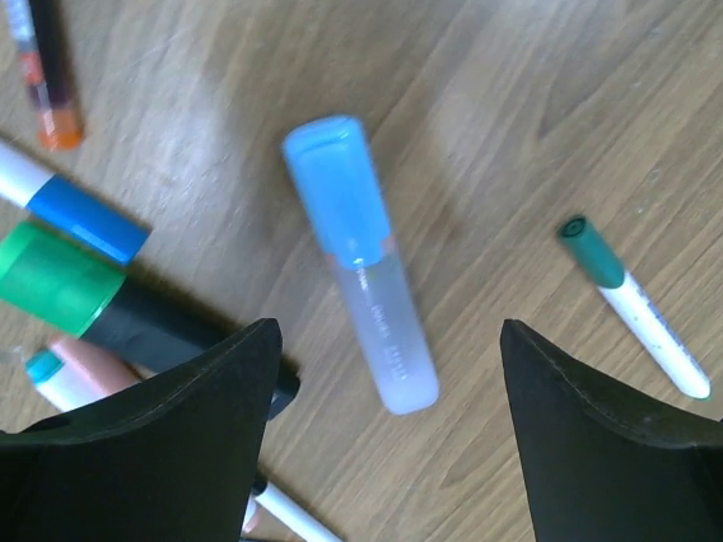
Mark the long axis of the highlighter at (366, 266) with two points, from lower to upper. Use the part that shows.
(418, 410) and (314, 121)
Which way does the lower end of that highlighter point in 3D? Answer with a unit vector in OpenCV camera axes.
(0.29, 0.79, 0.53)
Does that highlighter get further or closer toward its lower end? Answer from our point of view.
further
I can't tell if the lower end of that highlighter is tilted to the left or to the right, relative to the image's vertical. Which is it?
right
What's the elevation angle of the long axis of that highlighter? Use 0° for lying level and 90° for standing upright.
3 degrees
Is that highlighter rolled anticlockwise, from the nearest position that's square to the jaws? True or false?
true
